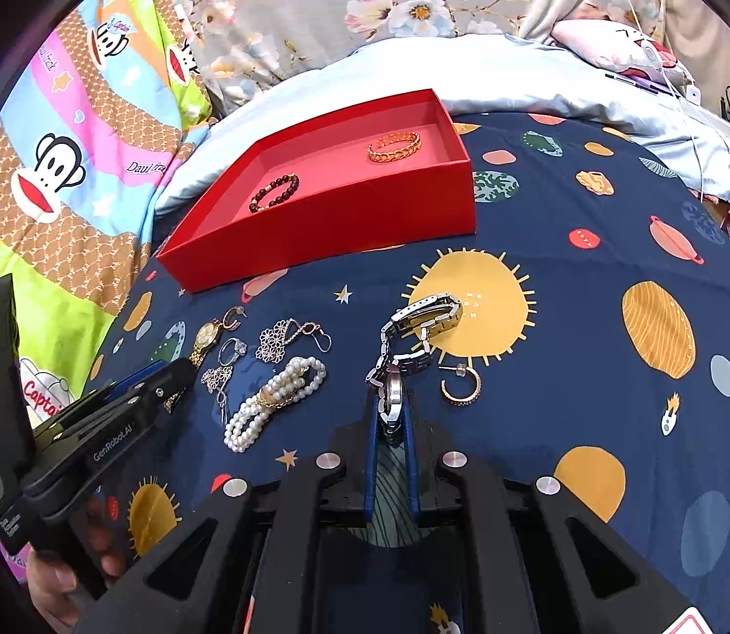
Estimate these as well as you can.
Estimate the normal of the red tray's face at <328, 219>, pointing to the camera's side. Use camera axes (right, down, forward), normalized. [-0.07, 0.81, -0.58]
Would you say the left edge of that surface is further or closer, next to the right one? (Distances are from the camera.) further
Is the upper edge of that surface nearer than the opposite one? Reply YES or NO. YES
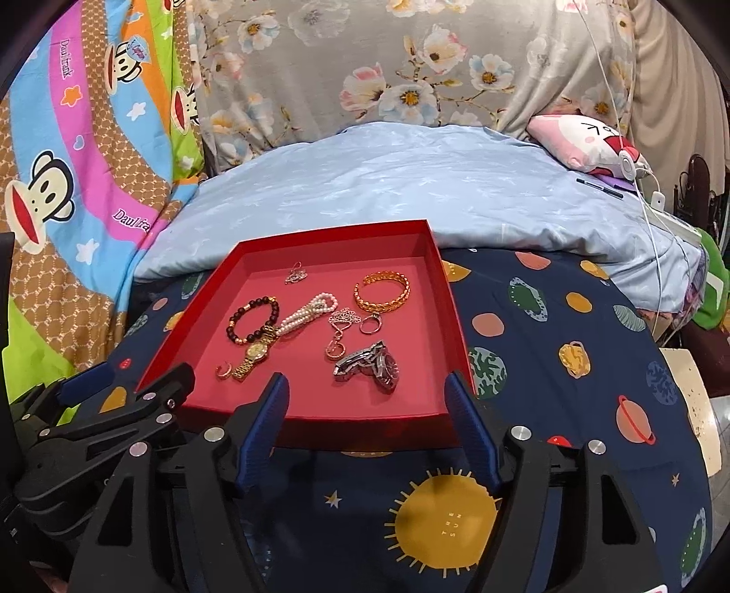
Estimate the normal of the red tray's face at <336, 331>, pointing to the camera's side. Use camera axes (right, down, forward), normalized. [-0.12, -0.78, -0.62]
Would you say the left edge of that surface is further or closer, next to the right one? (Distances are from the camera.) further
